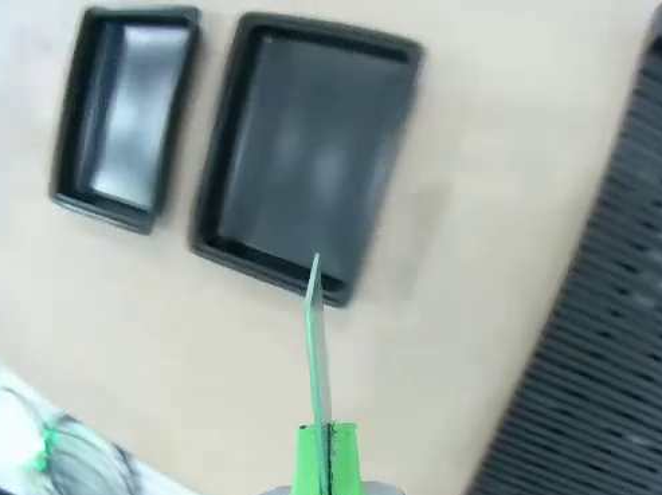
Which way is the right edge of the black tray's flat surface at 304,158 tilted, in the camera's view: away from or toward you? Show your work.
Normal (right, down, forward): x=-0.33, y=0.13, z=-0.94
Result: toward
